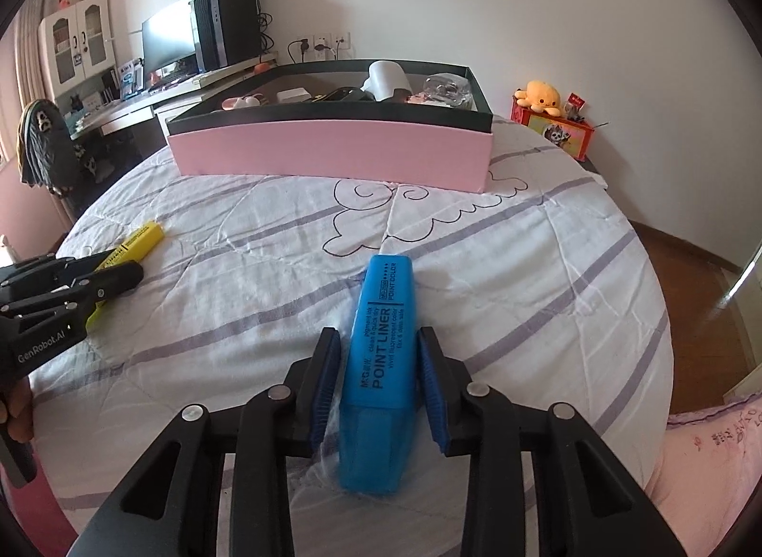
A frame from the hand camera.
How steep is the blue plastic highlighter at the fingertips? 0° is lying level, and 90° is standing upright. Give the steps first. Ends: lower (371,495); upper (391,254)
Axis, upper to lower (right, down, forward): (-0.07, 0.77, -0.64)
Up: (-0.01, -0.65, -0.76)
Result: 0°
